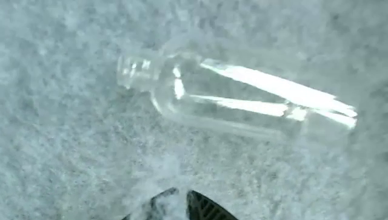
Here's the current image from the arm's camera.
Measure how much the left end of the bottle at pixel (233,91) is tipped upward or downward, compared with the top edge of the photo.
Upward by 13 degrees
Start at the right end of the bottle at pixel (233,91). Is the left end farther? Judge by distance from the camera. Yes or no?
No
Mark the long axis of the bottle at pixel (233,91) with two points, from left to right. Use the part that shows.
(117,65) and (357,119)
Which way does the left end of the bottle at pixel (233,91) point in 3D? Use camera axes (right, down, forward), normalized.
[-0.97, -0.20, -0.14]
